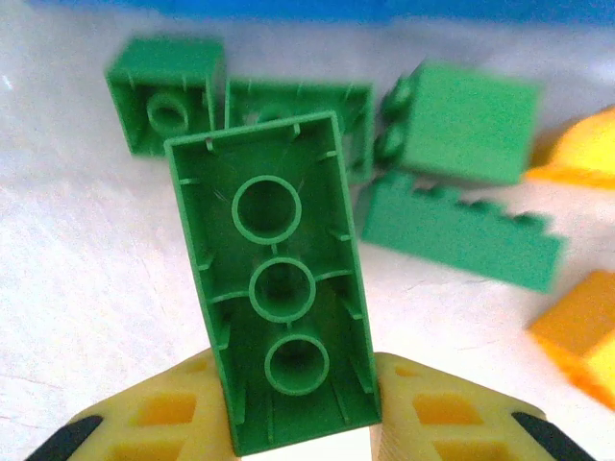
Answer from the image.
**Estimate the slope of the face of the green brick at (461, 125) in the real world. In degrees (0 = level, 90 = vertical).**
2 degrees

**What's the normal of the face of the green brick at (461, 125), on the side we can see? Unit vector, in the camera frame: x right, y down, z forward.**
(0.03, 0.02, -1.00)

